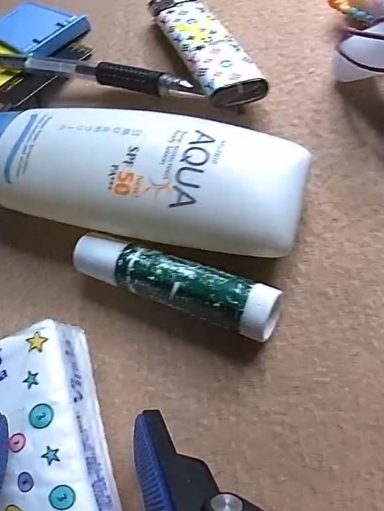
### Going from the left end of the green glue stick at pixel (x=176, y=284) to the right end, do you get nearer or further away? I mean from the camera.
nearer

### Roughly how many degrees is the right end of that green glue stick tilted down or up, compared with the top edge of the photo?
down by 19°

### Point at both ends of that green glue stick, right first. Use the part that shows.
(x=277, y=320) and (x=74, y=249)

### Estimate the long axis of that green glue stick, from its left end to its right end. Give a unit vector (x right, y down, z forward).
x=0.88, y=0.26, z=-0.40

